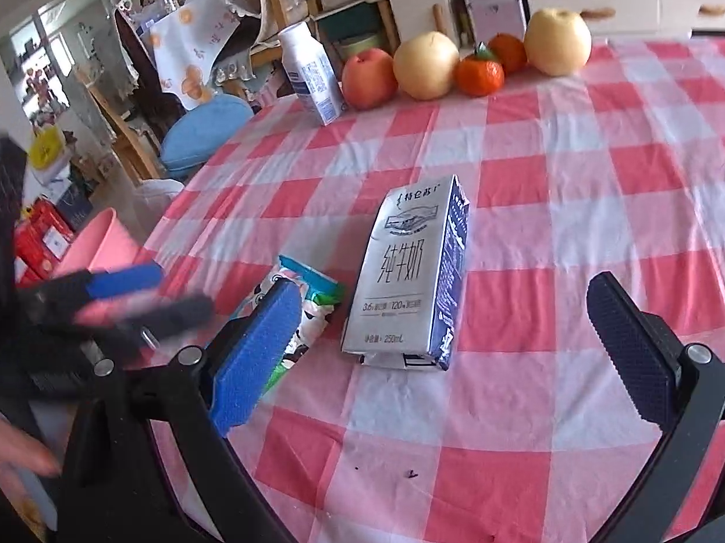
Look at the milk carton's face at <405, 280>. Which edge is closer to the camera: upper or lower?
lower
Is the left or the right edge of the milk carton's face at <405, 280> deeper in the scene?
left
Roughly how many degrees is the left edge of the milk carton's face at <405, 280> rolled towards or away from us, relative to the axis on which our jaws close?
away by 24°
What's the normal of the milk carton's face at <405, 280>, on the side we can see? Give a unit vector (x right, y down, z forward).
[-0.54, -0.55, -0.64]
